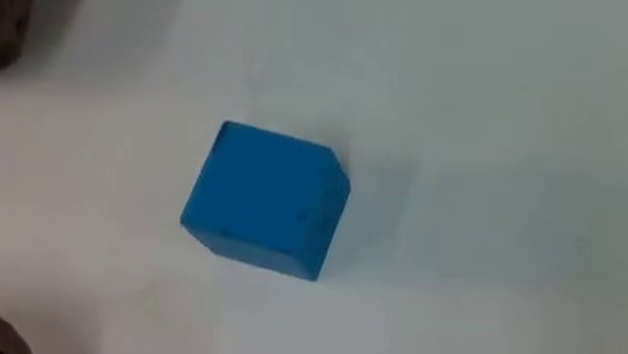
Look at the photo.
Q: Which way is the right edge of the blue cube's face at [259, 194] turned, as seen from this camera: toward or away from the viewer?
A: toward the viewer
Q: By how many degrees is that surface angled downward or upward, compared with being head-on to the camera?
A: upward by 21°
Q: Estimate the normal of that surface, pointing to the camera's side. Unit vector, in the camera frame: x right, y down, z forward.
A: [-0.19, -0.36, -0.91]
